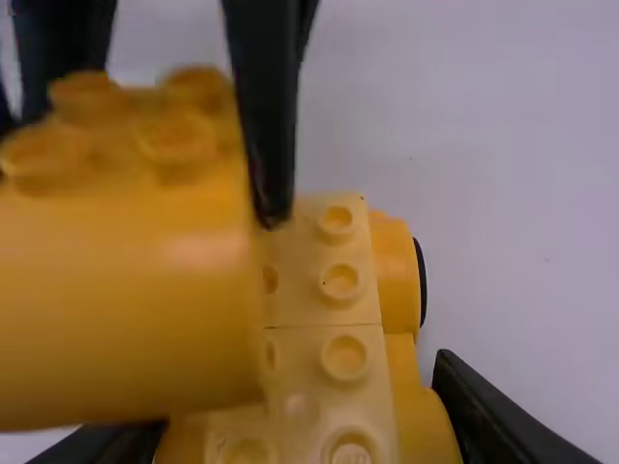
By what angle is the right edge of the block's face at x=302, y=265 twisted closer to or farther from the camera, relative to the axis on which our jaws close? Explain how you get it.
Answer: Normal (right, down, forward): x=-0.09, y=-0.59, z=-0.80
Line between the fingertips: x=1.00, y=-0.01, z=-0.01
Result: closer by 4°
